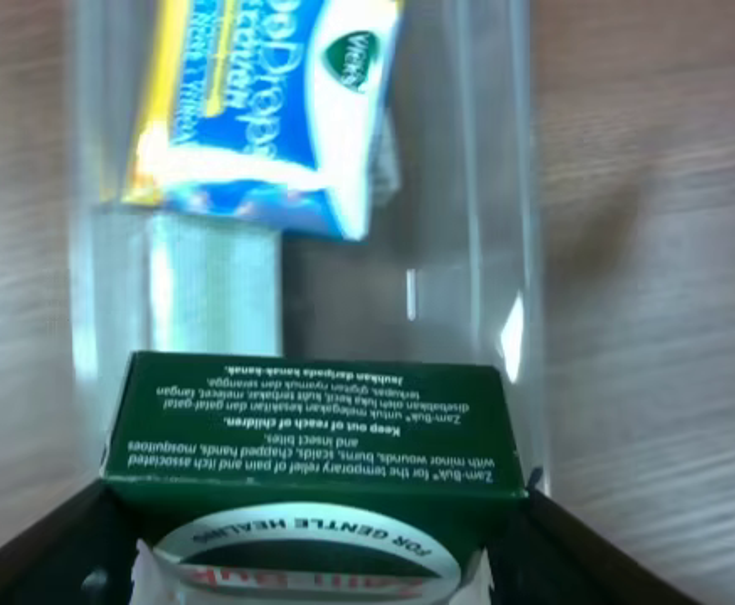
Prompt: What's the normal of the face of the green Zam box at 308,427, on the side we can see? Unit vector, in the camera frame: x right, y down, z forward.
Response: (0.08, -0.61, -0.79)

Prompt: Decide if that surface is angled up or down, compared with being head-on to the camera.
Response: Up

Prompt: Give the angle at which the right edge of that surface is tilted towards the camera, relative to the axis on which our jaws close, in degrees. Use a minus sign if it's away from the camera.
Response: 0

